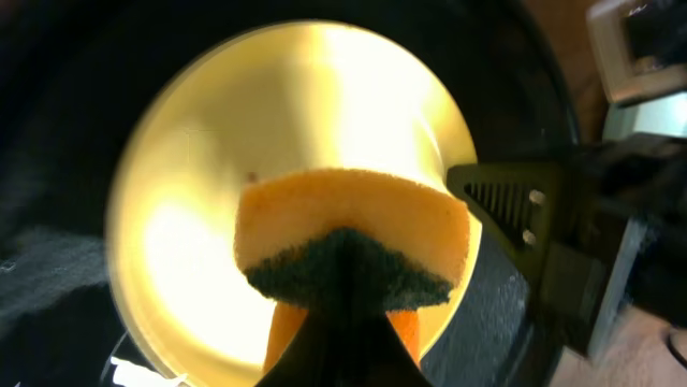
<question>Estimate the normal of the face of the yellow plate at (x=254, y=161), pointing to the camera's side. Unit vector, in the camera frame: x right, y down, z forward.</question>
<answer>x=0.40, y=0.15, z=-0.90</answer>
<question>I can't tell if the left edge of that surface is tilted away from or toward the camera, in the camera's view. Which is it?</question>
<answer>toward the camera</answer>
